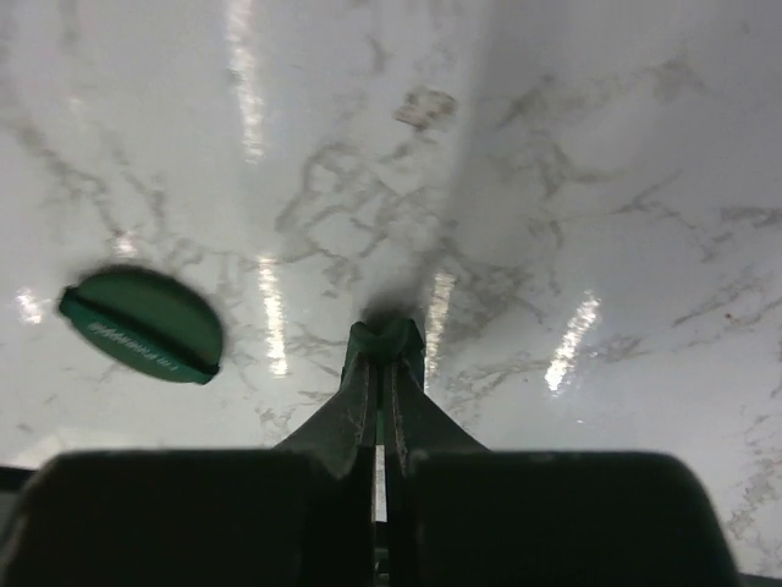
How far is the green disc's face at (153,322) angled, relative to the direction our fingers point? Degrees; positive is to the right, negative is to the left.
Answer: -1
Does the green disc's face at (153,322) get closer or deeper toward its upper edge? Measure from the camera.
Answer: Closer
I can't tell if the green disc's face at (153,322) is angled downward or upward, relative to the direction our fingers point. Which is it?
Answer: Upward
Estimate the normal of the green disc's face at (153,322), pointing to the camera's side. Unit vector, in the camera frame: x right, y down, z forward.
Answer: x=0.00, y=0.51, z=-0.86
